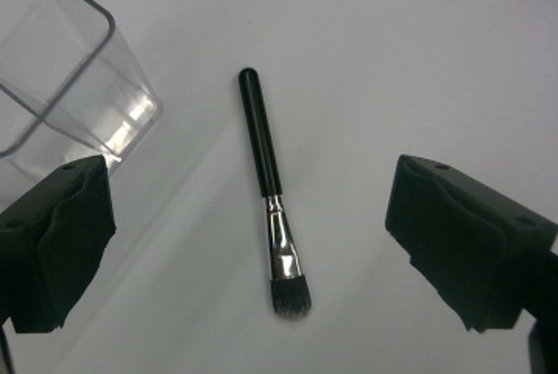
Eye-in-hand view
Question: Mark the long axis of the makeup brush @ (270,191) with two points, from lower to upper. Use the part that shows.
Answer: (296,318) and (245,68)

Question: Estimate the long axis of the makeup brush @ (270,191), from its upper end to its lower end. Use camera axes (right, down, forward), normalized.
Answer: [0.20, 0.98, 0.02]

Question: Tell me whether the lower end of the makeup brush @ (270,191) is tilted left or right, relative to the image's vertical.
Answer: Right.

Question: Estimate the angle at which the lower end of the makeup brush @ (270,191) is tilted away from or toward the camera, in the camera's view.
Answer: 2° away.

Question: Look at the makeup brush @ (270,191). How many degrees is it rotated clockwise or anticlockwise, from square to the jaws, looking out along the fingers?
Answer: 12° anticlockwise.

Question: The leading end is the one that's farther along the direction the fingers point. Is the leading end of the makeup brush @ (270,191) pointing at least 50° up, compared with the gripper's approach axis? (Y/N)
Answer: Y

